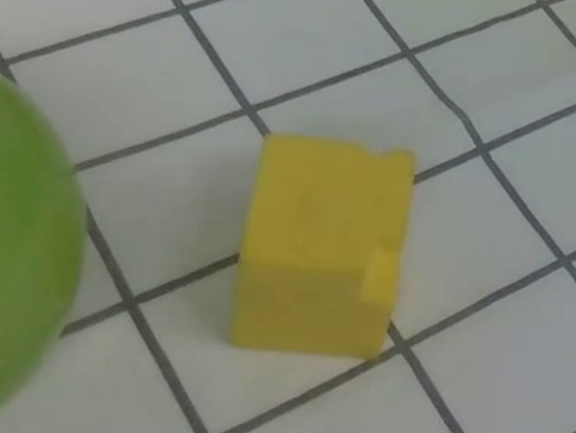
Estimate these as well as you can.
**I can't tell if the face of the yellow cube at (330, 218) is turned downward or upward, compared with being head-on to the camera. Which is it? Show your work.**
Normal (right, down, forward): [0.07, -0.55, -0.83]
Result: Up.

